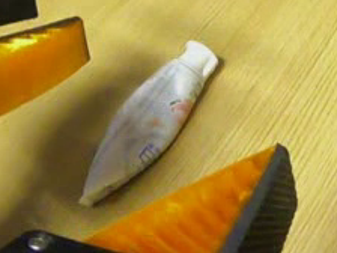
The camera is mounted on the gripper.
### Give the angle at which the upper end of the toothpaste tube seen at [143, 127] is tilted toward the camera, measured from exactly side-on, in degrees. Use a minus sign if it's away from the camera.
-10

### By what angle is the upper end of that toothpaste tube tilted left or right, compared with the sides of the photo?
Right by 38°

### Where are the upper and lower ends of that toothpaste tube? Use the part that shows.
[208, 48] and [85, 206]

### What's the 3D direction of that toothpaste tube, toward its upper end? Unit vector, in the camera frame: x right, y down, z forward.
(0.57, -0.80, 0.20)

